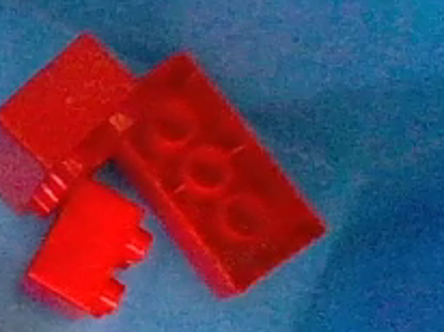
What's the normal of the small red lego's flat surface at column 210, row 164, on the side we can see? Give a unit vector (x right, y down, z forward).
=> x=0.18, y=-0.17, z=-0.97
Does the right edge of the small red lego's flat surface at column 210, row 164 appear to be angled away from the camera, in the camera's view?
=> Yes.
